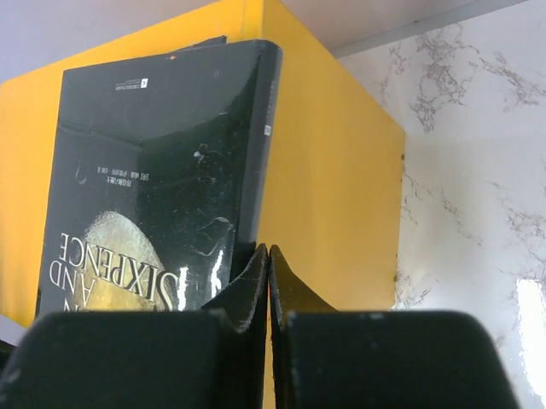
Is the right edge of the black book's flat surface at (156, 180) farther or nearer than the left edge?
Nearer.
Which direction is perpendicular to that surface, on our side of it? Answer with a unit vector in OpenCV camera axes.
[-0.49, -0.06, -0.87]
